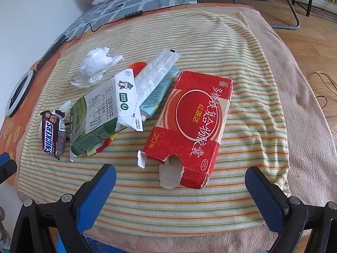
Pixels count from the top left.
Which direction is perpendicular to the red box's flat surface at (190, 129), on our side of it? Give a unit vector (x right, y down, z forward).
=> [-0.22, -0.49, -0.84]
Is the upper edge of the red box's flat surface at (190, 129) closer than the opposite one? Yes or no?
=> No
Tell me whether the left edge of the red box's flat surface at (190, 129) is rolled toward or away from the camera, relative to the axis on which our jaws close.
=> Away from the camera
